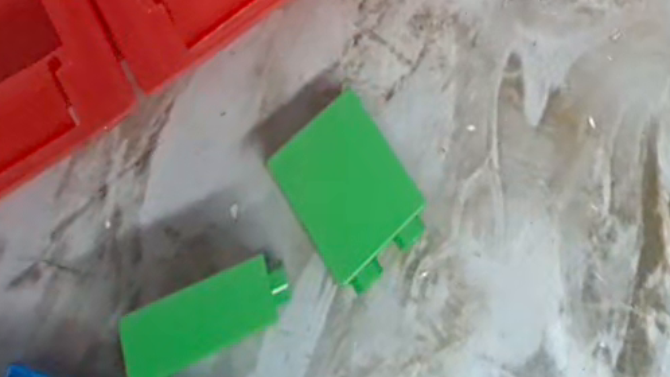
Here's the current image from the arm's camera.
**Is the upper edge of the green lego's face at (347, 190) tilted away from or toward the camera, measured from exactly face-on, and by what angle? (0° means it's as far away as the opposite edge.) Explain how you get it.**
Normal (right, down, forward): x=0.06, y=-0.08, z=-0.99
Result: Away by 5 degrees.

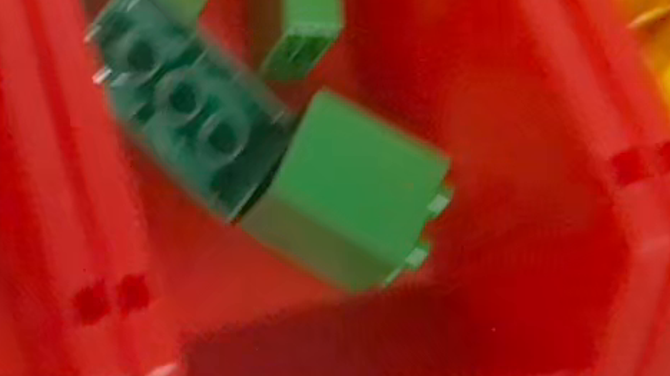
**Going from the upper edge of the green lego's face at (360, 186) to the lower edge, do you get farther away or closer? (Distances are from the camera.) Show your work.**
Normal (right, down, forward): x=0.37, y=-0.30, z=-0.88
Result: Closer.

